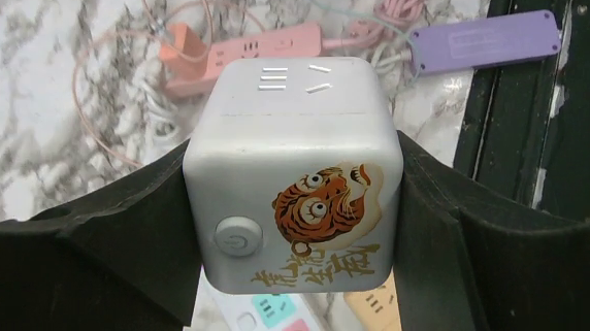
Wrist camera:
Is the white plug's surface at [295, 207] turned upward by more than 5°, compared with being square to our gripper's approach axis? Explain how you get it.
Normal (right, down, forward): (-0.01, 0.59, -0.81)
Fingers: (0.04, -0.87, 0.49)
Result: yes
